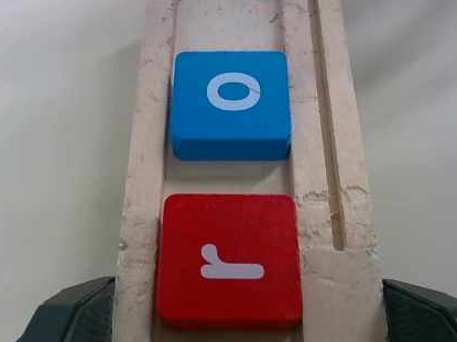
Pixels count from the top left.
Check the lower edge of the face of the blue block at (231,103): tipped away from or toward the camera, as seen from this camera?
Toward.
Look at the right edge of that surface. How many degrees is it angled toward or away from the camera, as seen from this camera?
0 degrees.
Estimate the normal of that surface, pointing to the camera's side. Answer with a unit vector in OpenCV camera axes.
(-0.01, -0.56, -0.83)
